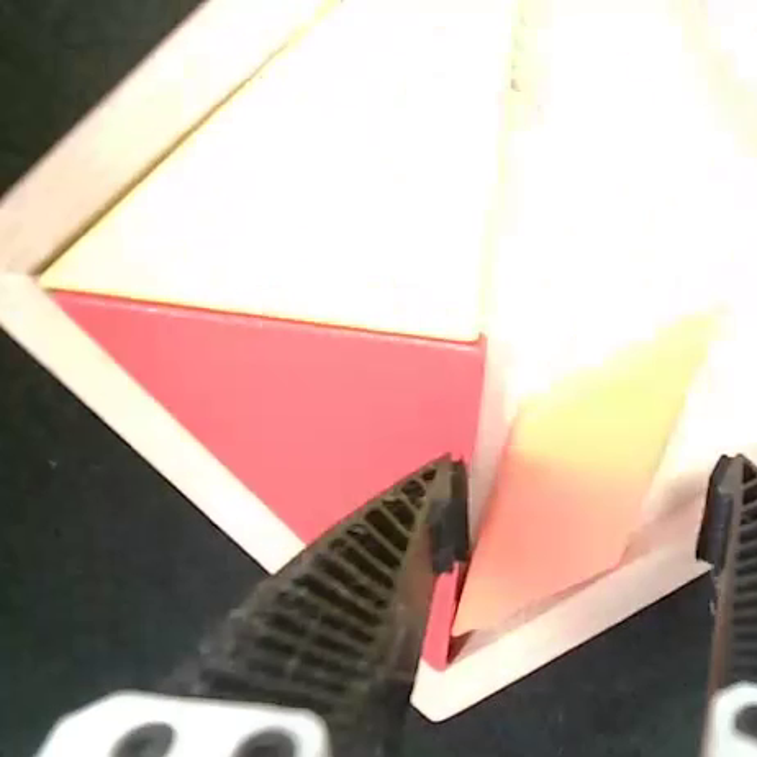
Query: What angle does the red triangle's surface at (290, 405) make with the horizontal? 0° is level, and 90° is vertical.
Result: 1 deg
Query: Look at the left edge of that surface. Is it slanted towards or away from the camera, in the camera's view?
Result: Away
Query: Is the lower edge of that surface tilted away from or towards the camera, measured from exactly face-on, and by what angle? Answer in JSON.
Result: {"direction": "away", "degrees": 26}
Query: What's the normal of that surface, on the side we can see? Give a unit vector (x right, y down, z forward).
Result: [-0.17, 0.39, -0.91]
